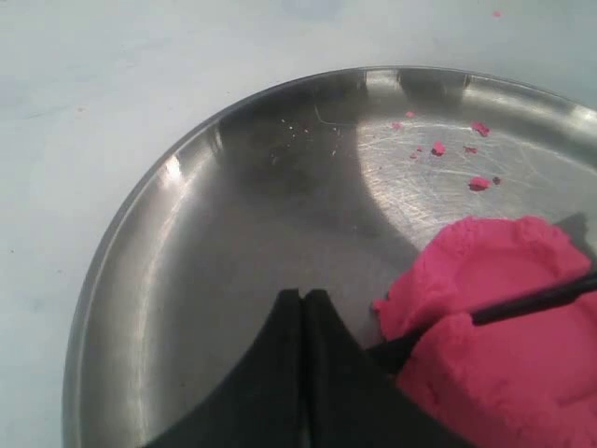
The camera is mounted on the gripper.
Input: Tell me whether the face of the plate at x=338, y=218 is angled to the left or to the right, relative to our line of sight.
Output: right
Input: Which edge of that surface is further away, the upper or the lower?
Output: upper
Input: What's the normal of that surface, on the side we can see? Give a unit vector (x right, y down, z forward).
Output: (0.11, -0.60, -0.79)
